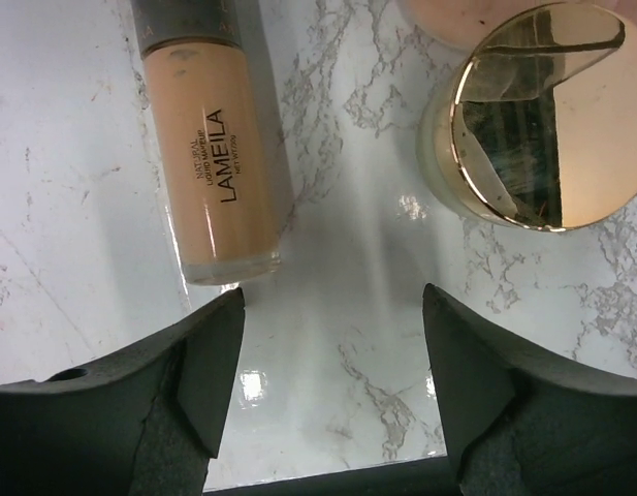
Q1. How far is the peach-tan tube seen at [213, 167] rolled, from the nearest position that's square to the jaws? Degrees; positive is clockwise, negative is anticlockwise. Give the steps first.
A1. Ends: upper [192, 37]; lower [232, 282]
Axis, lower to upper (right, down, forward): (-0.13, -0.98, -0.13)
Fingers: (0.03, -0.77, 0.64)
Result: -9

